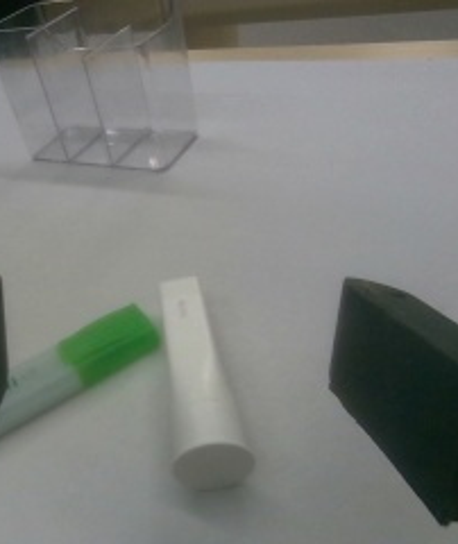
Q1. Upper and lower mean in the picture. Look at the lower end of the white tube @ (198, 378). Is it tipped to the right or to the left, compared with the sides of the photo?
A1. right

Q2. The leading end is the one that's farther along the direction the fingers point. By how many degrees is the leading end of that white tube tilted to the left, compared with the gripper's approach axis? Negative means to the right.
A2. 1

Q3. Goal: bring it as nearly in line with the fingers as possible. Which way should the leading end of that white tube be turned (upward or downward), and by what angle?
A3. turn it down by 19 degrees

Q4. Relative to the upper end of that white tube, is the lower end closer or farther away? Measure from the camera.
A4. closer

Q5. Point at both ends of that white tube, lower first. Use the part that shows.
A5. (217, 487) and (179, 278)

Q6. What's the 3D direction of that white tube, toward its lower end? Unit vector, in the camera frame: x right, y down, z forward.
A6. [0.19, 0.60, -0.77]

